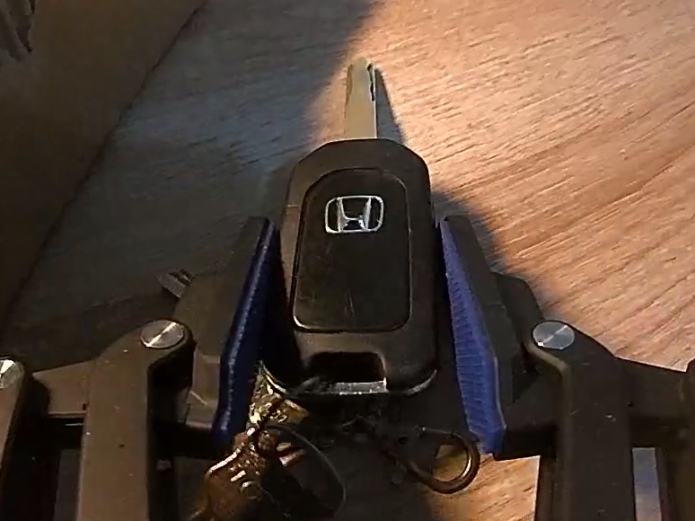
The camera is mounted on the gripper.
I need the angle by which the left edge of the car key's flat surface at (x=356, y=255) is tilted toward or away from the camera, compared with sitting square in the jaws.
away by 4°

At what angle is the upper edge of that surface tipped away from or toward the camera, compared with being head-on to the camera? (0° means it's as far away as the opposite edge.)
away by 32°

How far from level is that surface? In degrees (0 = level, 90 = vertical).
6°

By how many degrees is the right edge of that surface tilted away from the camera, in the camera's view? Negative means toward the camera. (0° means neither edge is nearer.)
-4

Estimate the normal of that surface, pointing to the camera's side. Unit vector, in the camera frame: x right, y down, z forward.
(-0.08, -0.53, -0.85)

